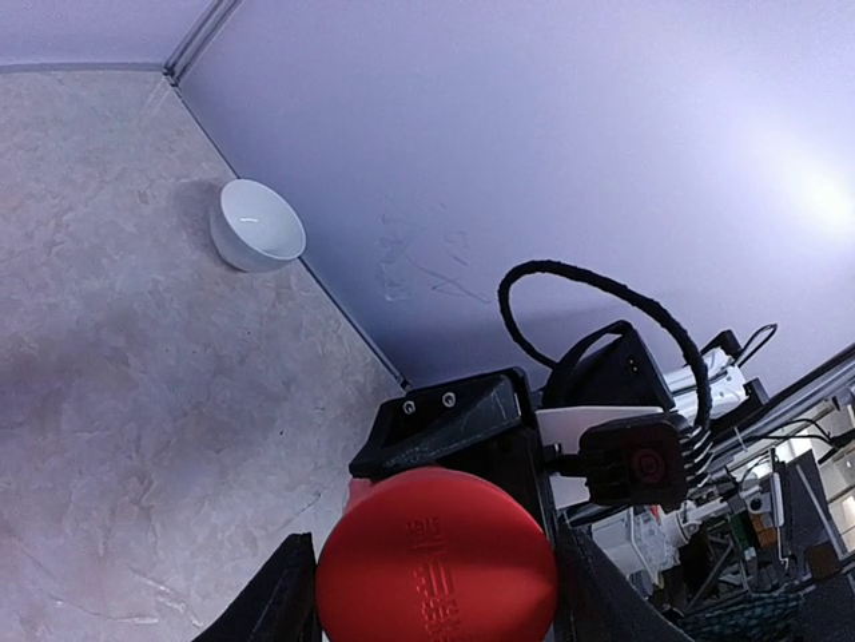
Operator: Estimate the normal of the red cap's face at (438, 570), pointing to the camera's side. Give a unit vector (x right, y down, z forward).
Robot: [0.01, -0.36, -0.93]
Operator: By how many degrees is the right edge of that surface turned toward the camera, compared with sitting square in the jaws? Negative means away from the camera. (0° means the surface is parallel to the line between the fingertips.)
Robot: -2
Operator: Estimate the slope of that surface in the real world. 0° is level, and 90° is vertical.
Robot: 52°
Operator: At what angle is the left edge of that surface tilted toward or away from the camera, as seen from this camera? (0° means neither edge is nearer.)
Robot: 2° toward
